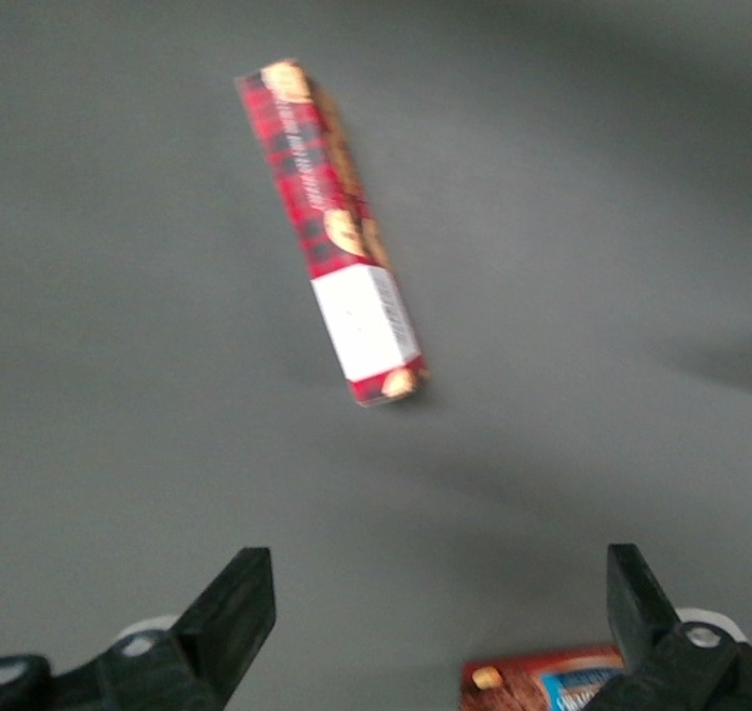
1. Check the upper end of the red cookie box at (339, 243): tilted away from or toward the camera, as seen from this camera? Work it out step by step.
Ends: upper (274, 63); lower (396, 399)
Axis, lower to upper (right, down, forward): (-0.34, -0.94, 0.08)
Result: away
